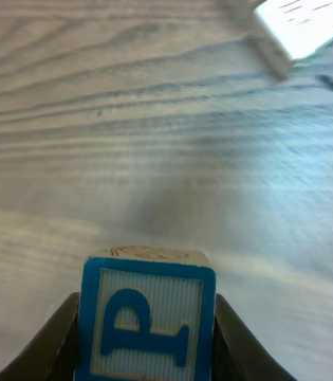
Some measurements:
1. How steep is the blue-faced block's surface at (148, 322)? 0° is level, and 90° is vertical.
10 degrees.
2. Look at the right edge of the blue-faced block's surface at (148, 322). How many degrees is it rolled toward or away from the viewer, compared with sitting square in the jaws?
Toward by 3 degrees.
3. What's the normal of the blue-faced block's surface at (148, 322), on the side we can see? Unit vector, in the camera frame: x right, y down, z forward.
(0.01, -0.06, -1.00)
